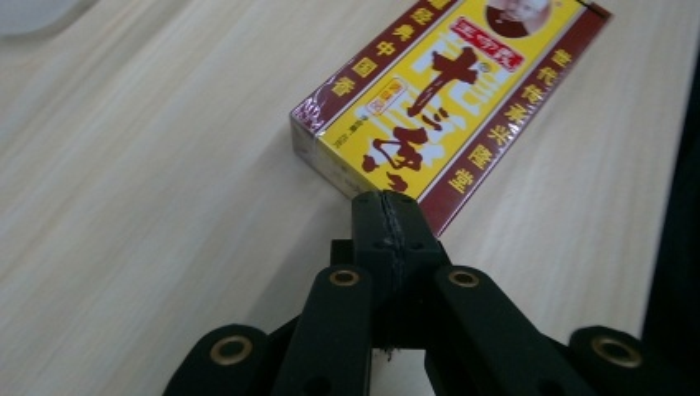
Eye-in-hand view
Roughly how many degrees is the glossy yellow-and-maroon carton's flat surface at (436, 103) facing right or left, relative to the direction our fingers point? 5 degrees right
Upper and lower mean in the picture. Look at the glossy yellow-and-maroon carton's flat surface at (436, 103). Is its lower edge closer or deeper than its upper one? Closer
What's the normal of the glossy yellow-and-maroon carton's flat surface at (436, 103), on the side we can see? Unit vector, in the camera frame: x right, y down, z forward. [0.07, -0.24, -0.97]
